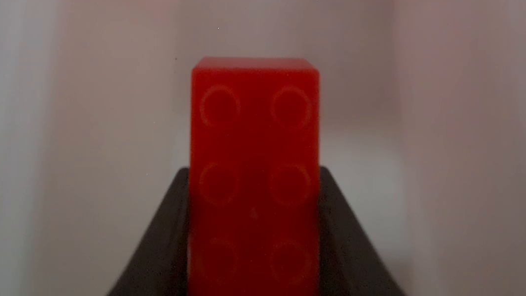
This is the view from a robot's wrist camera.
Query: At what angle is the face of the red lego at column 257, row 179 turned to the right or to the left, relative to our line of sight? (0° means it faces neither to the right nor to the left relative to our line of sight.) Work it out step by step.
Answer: Normal (right, down, forward): x=0.03, y=0.34, z=-0.94
Result: To the right by 1 deg.
